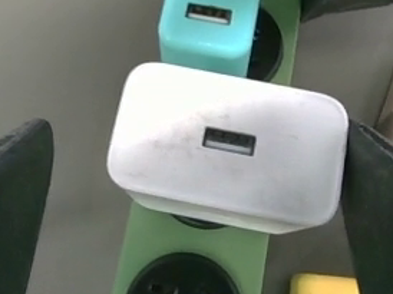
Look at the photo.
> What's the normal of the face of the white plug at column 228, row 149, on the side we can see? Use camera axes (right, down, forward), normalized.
(-0.02, -0.20, -0.98)
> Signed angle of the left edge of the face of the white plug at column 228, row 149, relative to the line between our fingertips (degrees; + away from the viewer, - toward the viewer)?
1
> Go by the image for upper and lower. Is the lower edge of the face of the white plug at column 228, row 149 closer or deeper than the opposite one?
Closer.
